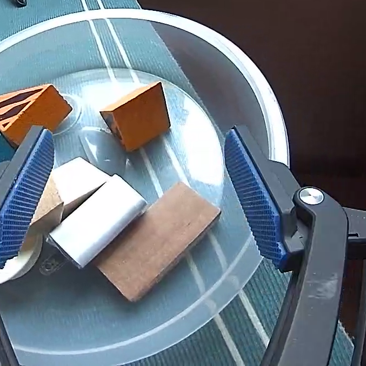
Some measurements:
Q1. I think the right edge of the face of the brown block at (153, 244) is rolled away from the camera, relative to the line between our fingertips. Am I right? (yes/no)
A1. No.

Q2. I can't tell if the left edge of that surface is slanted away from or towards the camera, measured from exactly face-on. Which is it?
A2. Away.

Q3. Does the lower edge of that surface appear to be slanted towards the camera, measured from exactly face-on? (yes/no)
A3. Yes.

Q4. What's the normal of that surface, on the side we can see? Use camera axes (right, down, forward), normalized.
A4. x=-0.09, y=-0.41, z=-0.91

